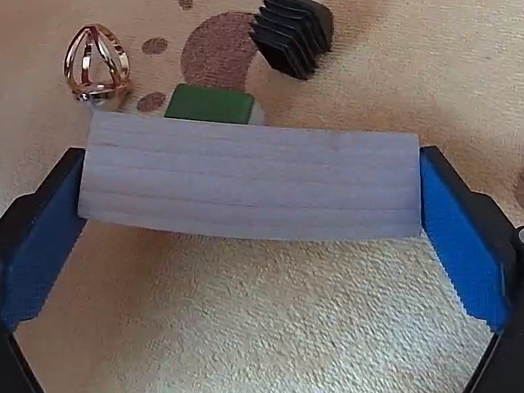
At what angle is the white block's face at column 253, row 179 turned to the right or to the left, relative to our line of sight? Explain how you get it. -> Normal (right, down, forward): x=0.04, y=-0.07, z=-1.00
Result: Right by 1 degree.
